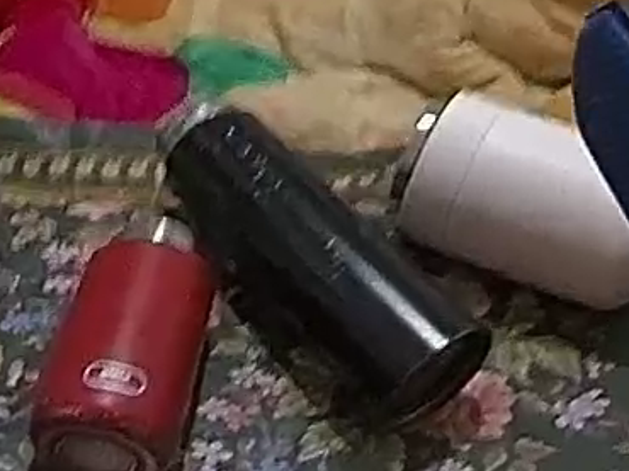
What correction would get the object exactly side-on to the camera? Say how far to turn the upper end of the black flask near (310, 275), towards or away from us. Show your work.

Ends: upper (187, 129); lower (436, 416)
Axis, lower to upper (right, down, forward): [-0.57, -0.67, 0.48]
Result: turn it 28 degrees towards us

